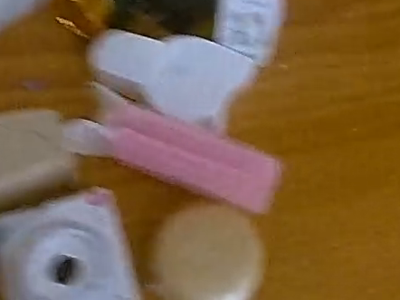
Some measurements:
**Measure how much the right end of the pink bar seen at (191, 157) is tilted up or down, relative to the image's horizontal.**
21° down.

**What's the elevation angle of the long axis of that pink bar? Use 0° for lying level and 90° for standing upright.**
7°.

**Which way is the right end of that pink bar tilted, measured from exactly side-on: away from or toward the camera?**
Toward the camera.

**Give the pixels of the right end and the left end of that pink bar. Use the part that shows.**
(276, 190) and (104, 124)

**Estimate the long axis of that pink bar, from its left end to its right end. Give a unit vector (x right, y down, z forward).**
(0.93, 0.34, -0.14)

